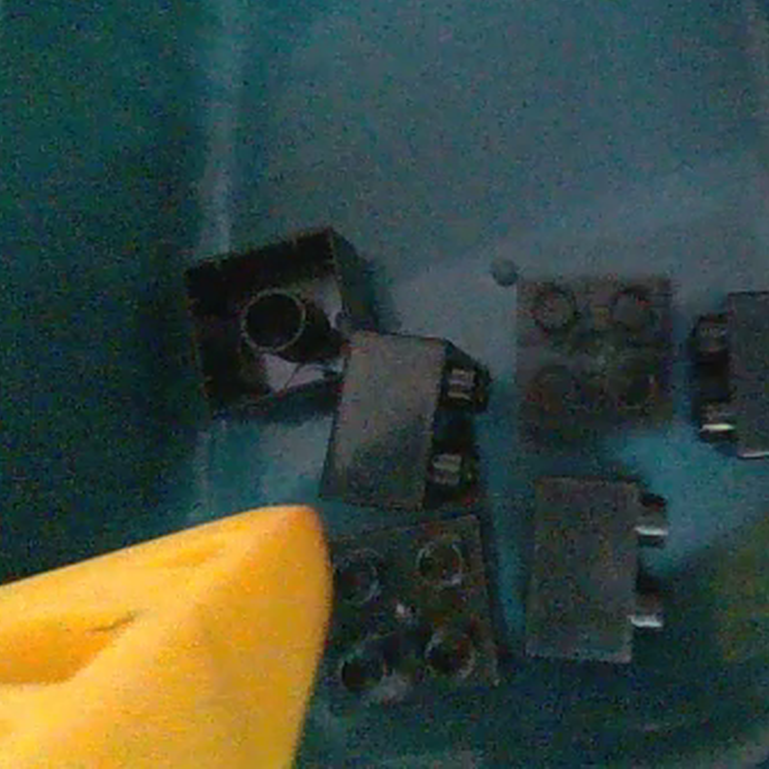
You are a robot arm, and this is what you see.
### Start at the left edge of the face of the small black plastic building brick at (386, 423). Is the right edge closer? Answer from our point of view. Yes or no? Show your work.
Normal (right, down, forward): (-0.23, -0.09, -0.97)
Result: yes

